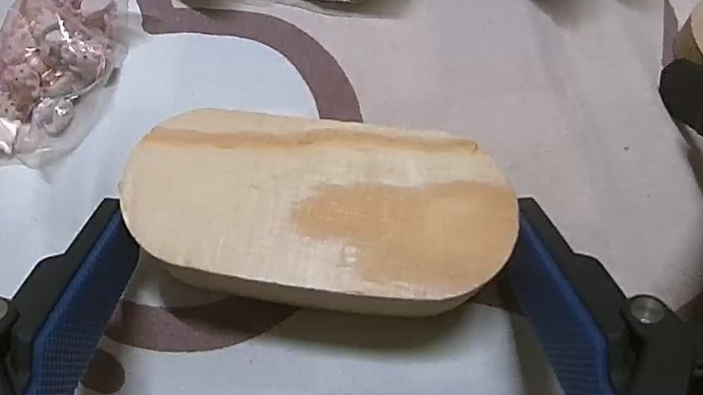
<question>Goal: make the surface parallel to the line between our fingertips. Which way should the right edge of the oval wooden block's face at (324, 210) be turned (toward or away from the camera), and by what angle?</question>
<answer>turn it 4° away from the camera</answer>
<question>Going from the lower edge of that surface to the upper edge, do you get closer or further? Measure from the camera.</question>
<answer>further</answer>
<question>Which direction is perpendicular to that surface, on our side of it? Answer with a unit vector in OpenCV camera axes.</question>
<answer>[0.01, -0.39, -0.92]</answer>
